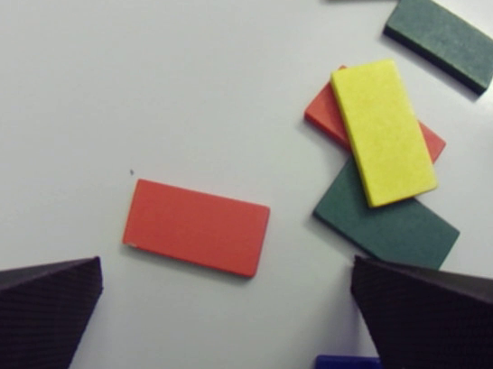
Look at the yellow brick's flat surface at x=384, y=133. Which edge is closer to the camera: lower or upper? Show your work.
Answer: Normal (right, down, forward): x=-0.06, y=-0.16, z=-0.99
Result: The lower edge.
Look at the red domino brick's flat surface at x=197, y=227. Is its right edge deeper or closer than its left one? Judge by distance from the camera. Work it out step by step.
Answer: Normal (right, down, forward): x=-0.10, y=-0.19, z=-0.98
Result: Closer.
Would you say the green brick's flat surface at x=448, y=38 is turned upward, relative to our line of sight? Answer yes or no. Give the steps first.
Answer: Normal (right, down, forward): x=-0.08, y=-0.16, z=-0.98
Result: Yes.
